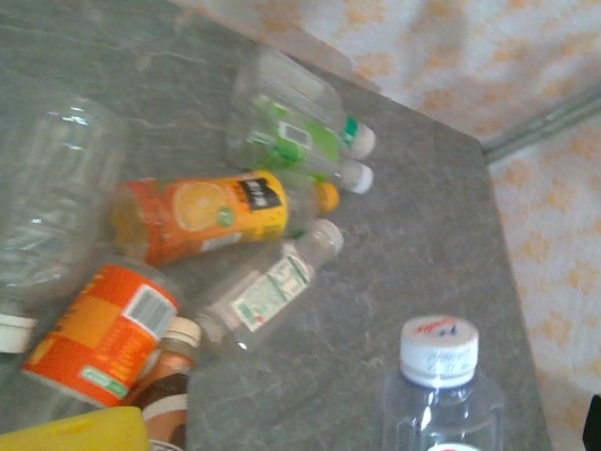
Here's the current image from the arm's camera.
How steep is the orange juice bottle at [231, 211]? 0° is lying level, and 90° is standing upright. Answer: 1 degree
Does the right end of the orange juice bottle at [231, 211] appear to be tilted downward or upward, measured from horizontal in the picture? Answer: up
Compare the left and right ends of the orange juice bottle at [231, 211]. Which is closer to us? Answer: left
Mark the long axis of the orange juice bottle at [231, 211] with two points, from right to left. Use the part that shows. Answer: [338, 194] and [112, 230]
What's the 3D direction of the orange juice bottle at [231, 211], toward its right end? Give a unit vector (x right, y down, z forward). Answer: [0.74, -0.16, 0.66]
